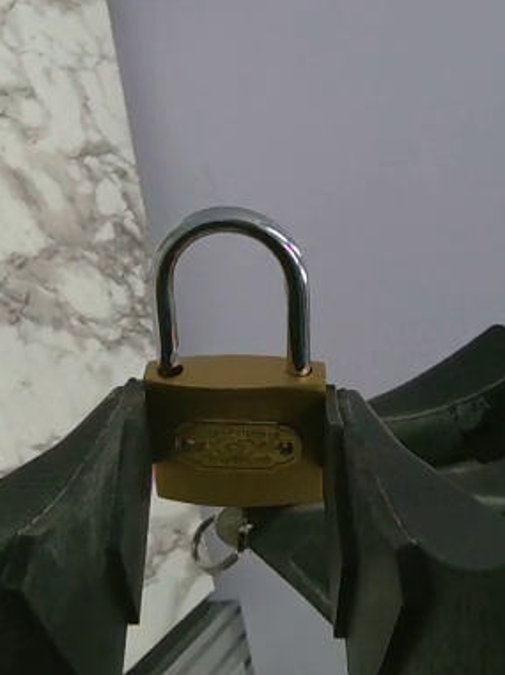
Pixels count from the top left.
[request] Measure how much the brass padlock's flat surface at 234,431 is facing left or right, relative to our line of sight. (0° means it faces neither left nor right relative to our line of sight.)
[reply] Left by 4°
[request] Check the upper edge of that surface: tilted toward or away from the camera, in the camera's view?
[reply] Toward
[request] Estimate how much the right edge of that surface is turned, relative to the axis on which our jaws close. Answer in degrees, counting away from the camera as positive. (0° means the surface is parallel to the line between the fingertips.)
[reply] -1
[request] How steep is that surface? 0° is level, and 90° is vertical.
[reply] 76°
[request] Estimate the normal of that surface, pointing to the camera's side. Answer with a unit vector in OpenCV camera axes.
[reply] (-0.04, 0.29, -0.96)
